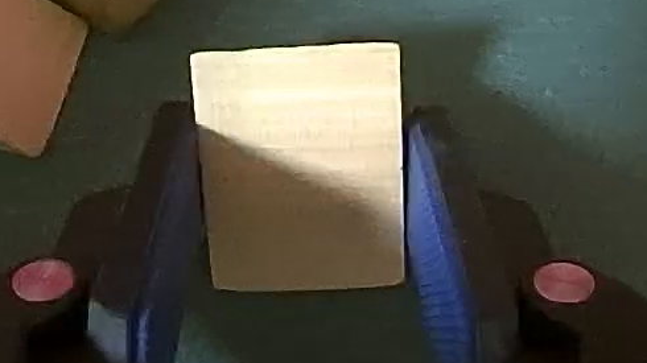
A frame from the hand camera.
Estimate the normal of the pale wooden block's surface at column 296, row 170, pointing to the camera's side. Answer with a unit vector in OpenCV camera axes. x=-0.02, y=0.37, z=-0.93
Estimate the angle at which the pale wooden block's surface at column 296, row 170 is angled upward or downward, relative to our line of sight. downward by 21 degrees
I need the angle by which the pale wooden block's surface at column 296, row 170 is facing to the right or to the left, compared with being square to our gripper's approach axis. to the left by 3 degrees
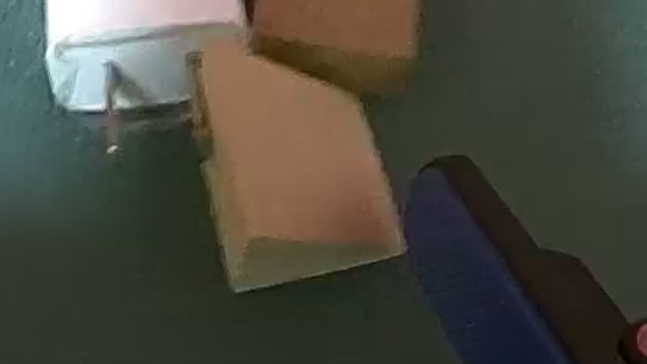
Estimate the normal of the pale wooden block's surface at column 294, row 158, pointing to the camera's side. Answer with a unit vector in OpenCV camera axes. x=0.43, y=-0.50, z=-0.75
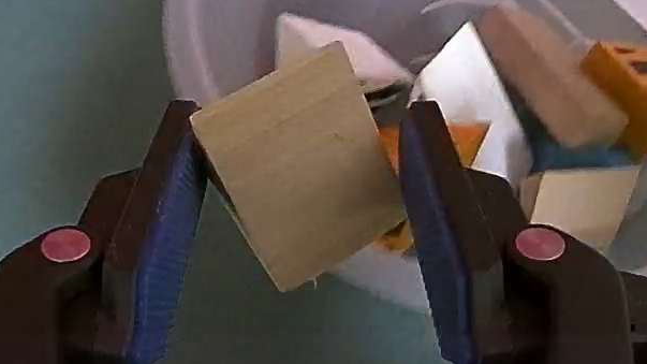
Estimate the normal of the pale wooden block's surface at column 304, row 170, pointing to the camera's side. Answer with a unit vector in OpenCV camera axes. x=0.28, y=0.24, z=-0.93
